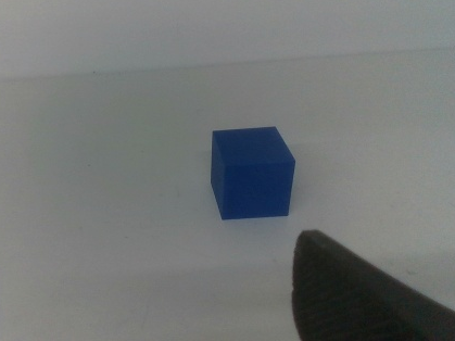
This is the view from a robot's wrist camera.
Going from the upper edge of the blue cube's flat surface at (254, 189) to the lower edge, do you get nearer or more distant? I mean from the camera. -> More distant
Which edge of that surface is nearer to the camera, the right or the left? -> Left
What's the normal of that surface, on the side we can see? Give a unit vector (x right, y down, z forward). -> x=0.20, y=0.56, z=-0.81
